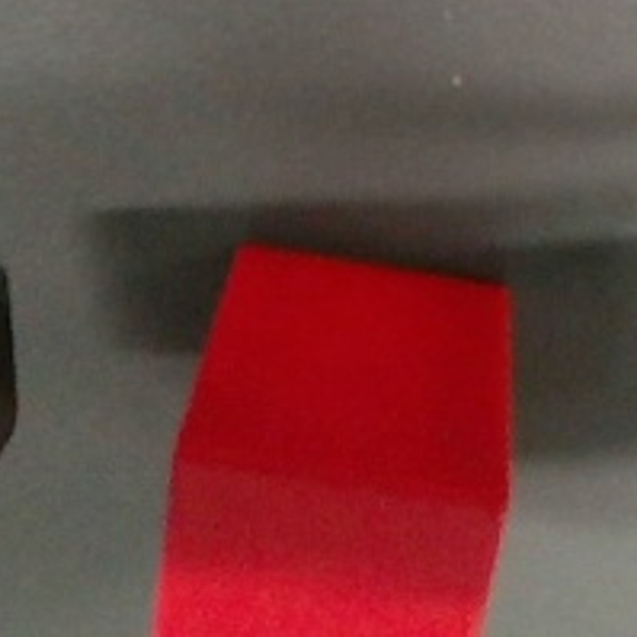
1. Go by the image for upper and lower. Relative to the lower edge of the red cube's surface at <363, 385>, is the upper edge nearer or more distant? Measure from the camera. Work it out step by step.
Normal (right, down, forward): (0.08, -0.76, -0.64)
Result: more distant
